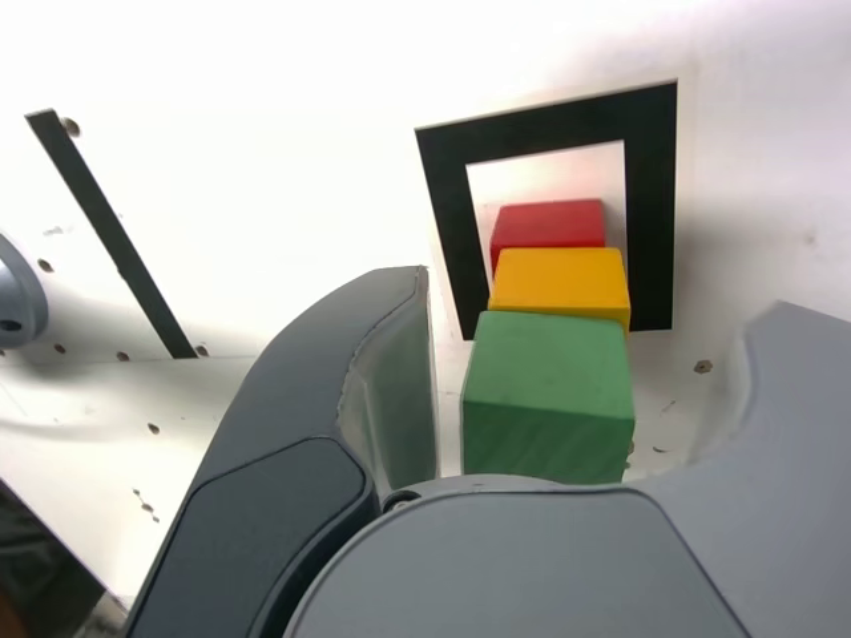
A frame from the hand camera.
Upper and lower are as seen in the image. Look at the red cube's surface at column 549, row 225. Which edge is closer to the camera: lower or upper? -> Lower.
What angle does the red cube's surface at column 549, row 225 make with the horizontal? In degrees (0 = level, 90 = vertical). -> 89°.
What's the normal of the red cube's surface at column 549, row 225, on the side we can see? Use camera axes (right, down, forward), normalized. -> (-0.16, -0.84, -0.52)
